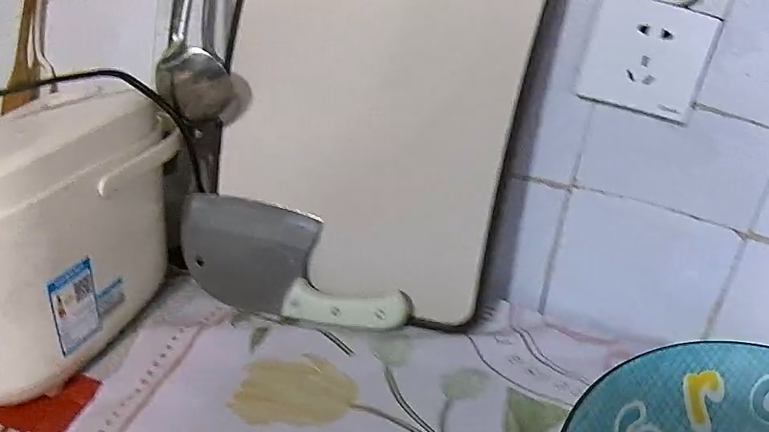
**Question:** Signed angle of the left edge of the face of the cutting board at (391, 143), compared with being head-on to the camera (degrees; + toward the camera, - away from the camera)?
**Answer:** -23

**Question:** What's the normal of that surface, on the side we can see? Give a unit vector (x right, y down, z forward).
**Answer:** (-0.40, 0.20, -0.90)

